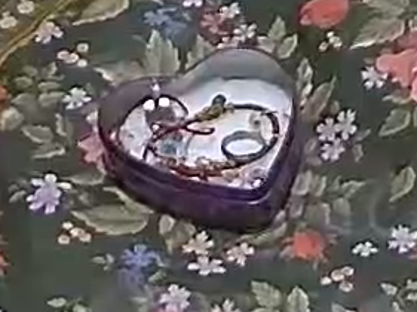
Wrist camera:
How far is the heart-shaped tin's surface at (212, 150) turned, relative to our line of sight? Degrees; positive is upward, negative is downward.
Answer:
44
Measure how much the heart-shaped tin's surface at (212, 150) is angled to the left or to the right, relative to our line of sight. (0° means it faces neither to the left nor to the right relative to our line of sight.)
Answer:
Left by 5 degrees.
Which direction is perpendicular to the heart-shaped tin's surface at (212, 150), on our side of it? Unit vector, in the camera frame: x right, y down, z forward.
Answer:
x=-0.06, y=-0.69, z=-0.72
